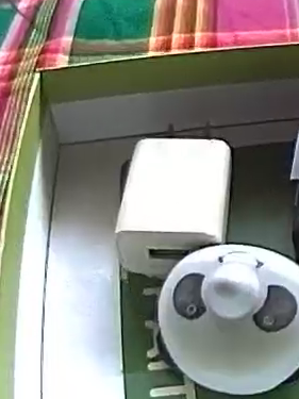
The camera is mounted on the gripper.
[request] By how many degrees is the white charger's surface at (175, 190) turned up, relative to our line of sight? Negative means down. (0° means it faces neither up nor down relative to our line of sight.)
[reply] 43
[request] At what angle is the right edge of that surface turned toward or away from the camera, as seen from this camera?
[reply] toward by 8°
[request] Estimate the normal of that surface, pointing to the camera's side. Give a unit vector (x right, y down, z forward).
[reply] [-0.13, -0.67, -0.73]
